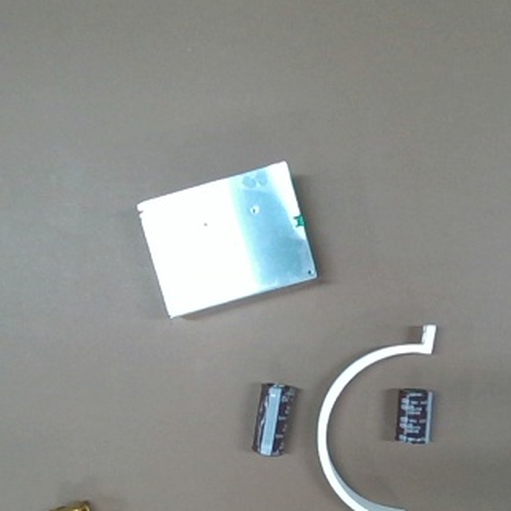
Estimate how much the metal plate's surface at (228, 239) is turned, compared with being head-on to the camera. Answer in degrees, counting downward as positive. -5
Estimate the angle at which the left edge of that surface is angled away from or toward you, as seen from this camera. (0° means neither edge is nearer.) away from me by 8 degrees
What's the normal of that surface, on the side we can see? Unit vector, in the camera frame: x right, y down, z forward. [-0.09, -0.06, -0.99]
